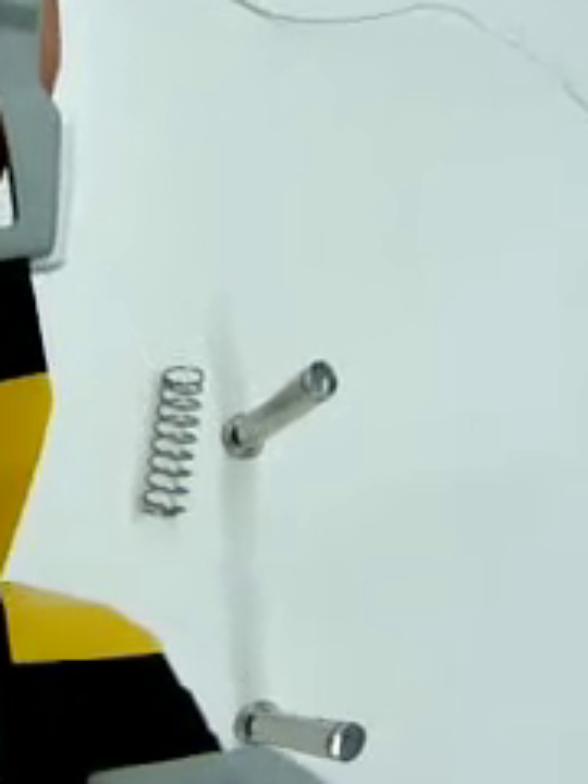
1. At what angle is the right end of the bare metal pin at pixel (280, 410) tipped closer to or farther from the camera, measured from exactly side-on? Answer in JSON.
{"direction": "closer", "degrees": 57}
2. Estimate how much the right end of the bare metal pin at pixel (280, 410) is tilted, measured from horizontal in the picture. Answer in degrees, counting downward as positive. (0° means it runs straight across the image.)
-35
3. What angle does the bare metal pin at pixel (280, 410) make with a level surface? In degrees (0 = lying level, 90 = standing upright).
90°
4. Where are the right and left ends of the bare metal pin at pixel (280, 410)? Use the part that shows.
(334, 371) and (225, 448)
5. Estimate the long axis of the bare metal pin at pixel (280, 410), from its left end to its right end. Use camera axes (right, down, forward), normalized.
(0.47, -0.33, -0.82)
